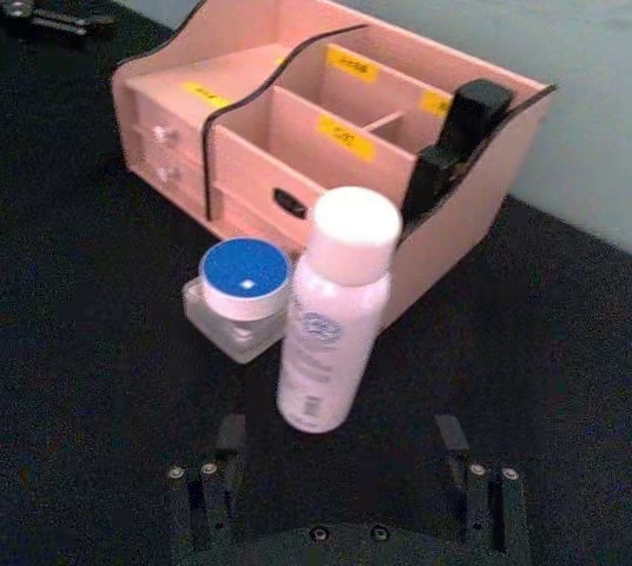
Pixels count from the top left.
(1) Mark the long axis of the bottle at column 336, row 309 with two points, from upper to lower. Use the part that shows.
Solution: column 364, row 188 and column 308, row 432
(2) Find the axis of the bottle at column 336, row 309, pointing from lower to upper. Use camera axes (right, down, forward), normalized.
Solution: (0.13, -0.75, -0.65)
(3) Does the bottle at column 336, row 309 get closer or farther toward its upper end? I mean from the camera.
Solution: Closer
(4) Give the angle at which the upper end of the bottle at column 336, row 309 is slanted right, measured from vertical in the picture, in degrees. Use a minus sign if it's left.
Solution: 13
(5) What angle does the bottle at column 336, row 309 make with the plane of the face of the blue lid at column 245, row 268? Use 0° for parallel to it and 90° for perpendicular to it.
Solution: 84°
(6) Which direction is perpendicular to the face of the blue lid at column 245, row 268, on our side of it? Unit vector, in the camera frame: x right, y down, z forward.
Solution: (0.13, -0.68, -0.72)
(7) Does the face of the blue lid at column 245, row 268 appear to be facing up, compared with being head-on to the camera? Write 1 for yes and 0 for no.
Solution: 1
